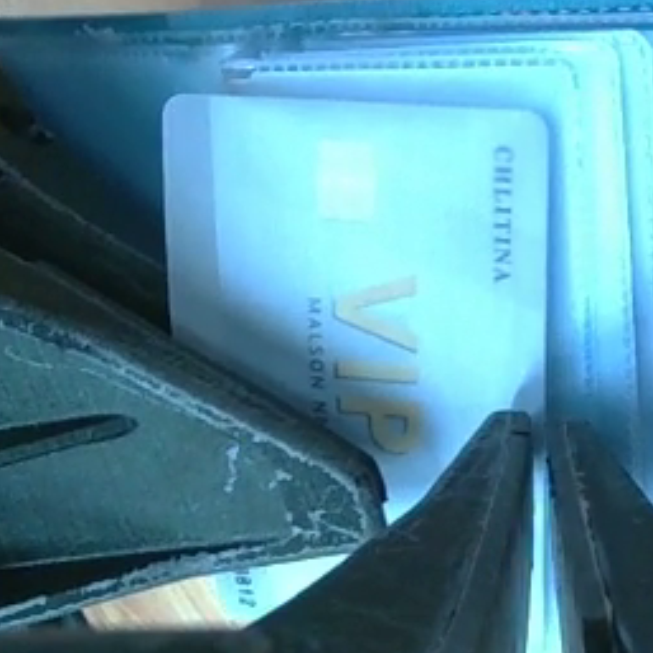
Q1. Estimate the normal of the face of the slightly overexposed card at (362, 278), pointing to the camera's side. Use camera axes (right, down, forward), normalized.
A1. [-0.35, 0.22, -0.91]

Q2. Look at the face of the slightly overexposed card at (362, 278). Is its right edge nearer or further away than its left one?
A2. nearer

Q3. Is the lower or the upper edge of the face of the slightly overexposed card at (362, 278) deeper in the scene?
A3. lower

